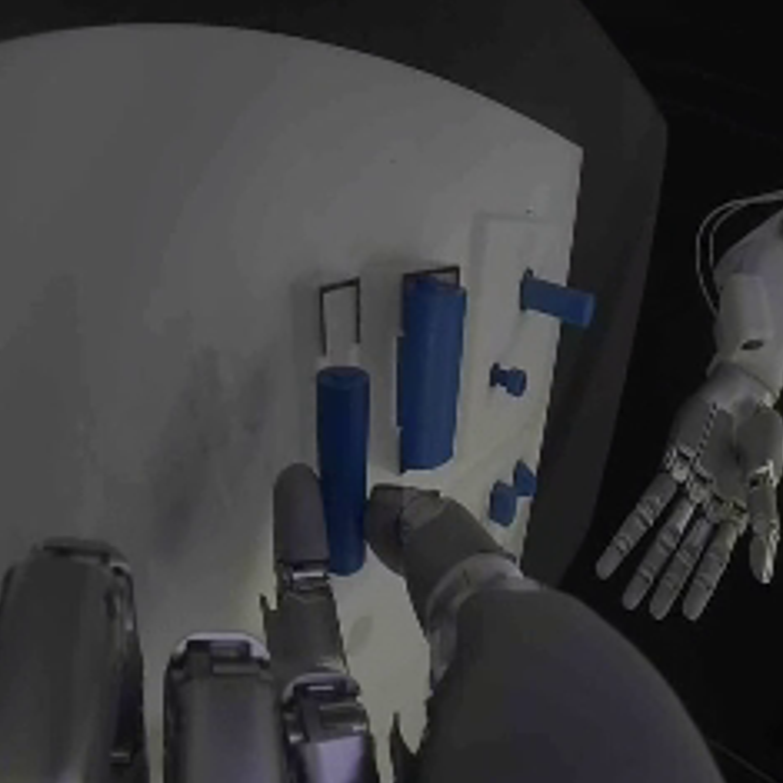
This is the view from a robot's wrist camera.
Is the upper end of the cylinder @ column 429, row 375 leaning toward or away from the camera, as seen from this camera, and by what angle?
20 degrees toward.
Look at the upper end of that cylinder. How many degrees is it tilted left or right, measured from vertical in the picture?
3 degrees right.
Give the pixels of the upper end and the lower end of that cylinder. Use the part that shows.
column 434, row 275 and column 424, row 472
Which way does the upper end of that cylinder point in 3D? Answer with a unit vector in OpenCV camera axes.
x=0.02, y=-0.93, z=-0.37
